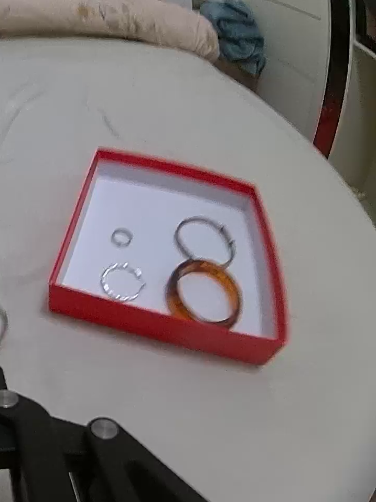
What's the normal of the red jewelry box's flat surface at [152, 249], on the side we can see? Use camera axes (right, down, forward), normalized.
[0.31, -0.68, -0.66]
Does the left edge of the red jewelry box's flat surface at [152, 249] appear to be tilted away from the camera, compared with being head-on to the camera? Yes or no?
no
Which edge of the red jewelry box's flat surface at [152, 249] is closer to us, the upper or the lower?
lower
